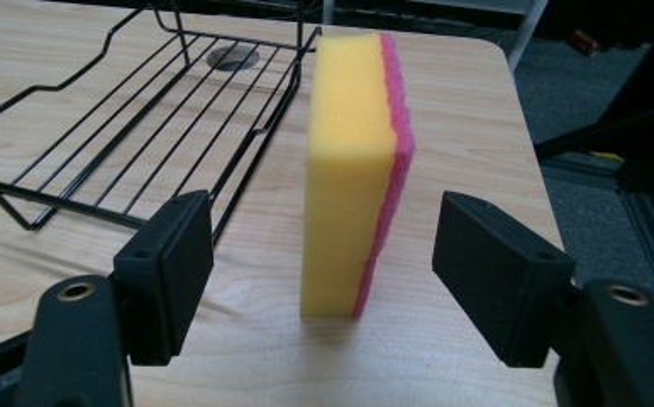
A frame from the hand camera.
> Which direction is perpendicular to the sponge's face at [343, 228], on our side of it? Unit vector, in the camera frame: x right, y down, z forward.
x=-0.04, y=0.77, z=-0.64
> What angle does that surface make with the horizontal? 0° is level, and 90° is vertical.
90°
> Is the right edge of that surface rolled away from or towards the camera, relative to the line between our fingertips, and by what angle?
6° towards
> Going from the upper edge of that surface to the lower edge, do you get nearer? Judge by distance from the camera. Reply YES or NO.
NO
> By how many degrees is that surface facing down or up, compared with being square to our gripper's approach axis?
32° down
